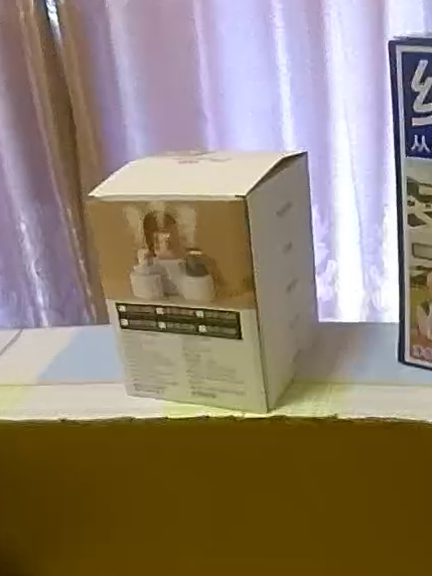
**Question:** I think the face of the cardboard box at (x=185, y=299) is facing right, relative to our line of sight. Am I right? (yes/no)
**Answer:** No.

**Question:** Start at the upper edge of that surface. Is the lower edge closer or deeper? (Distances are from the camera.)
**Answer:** Deeper.

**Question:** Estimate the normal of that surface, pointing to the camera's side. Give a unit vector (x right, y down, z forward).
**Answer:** (-0.41, 0.41, -0.81)

